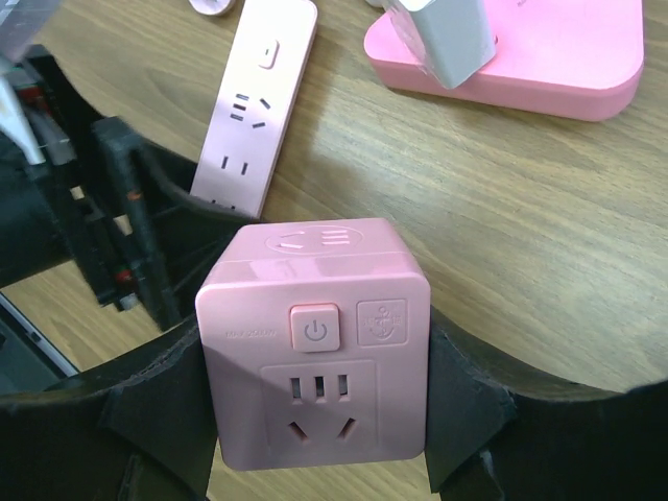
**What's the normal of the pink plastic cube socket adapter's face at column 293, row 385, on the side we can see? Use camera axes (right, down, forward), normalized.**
[0.04, 0.23, -0.97]

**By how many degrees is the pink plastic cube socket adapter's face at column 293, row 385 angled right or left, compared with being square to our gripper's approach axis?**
3° right.

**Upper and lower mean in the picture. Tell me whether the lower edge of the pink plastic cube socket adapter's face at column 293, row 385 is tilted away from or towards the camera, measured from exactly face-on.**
Away from the camera.

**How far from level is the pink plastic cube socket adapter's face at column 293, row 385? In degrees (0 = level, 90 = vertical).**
28°.

